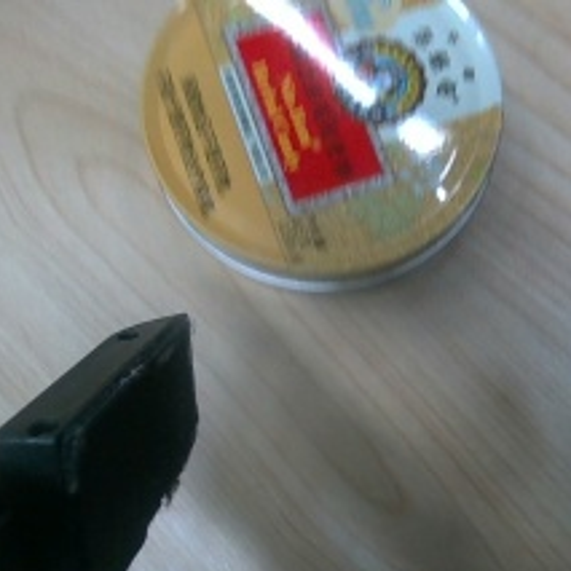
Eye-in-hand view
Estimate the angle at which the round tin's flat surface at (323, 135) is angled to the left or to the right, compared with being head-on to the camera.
To the left by 2 degrees
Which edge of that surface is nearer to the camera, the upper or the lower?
The lower edge
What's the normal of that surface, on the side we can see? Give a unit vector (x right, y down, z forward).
[-0.10, -0.21, -0.97]
